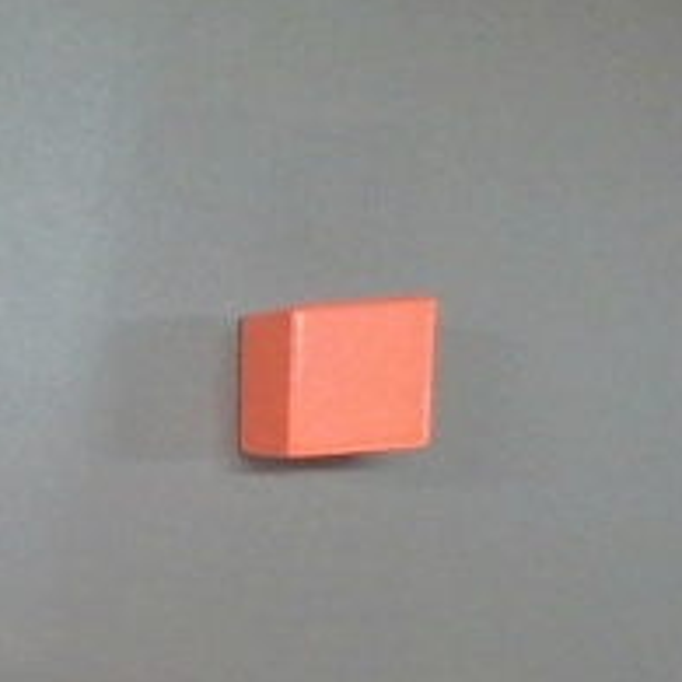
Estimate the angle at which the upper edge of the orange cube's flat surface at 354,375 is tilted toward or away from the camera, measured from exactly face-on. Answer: 2 degrees toward the camera
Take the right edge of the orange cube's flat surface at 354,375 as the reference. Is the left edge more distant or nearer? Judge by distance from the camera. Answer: nearer
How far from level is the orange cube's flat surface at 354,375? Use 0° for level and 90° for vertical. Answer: 4 degrees
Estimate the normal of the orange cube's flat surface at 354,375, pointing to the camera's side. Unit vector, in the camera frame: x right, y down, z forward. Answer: (0.36, 0.02, -0.93)
